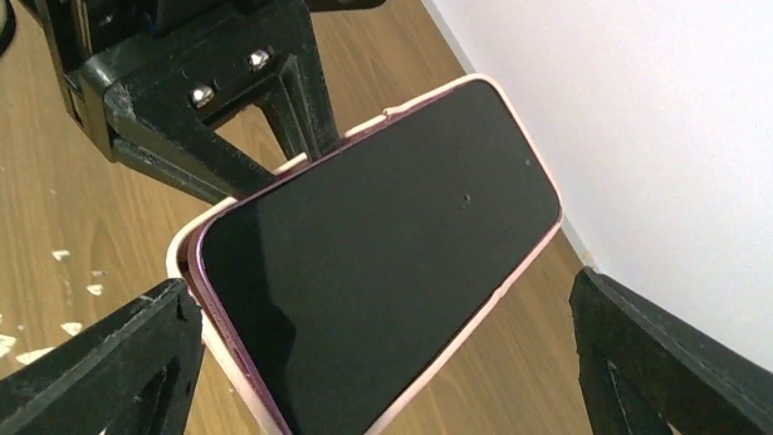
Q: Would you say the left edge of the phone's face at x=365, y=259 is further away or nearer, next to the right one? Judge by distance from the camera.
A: Nearer.
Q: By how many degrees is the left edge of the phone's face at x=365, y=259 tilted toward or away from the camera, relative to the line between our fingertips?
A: 34 deg toward.
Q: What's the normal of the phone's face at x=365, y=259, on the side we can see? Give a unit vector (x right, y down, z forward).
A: x=0.55, y=-0.23, z=-0.80
